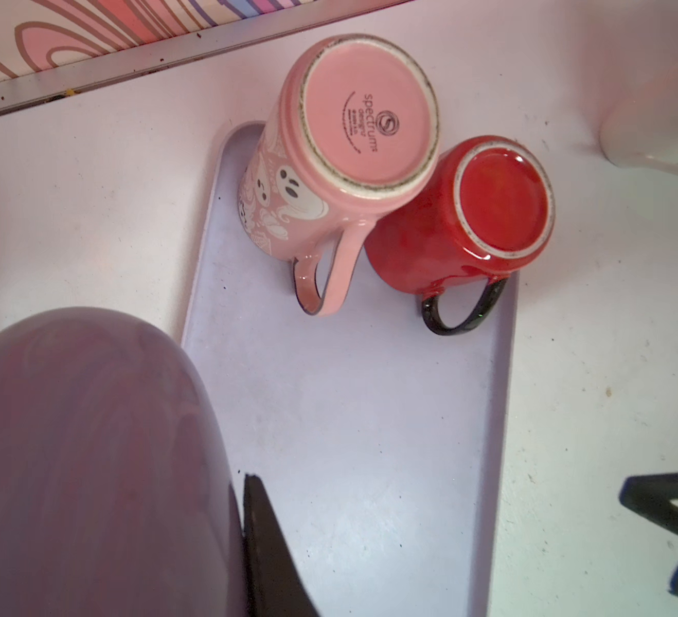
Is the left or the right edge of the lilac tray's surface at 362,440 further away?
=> the right edge
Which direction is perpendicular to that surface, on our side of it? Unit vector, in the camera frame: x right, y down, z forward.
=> x=0.44, y=-0.08, z=-0.89
